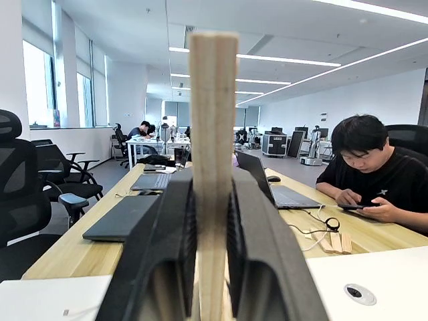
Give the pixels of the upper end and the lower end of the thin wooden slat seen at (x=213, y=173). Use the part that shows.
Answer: (x=215, y=33) and (x=210, y=320)
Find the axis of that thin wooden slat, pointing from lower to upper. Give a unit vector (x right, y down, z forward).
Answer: x=0.02, y=-0.92, z=-0.39
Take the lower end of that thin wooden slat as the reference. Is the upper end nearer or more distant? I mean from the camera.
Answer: nearer
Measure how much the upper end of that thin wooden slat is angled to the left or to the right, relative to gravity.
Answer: left by 1°
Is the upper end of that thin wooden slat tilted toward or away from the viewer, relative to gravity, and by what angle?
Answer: toward by 14°
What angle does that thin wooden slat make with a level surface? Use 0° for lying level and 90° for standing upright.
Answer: 76°
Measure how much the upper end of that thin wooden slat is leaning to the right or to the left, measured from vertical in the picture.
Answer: right by 1°
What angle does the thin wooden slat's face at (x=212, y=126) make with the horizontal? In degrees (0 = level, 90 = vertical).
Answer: 75°
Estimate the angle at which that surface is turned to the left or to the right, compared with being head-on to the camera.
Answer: right by 3°
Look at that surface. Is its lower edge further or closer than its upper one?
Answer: further
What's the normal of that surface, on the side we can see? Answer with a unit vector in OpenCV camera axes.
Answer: x=0.06, y=0.40, z=-0.91
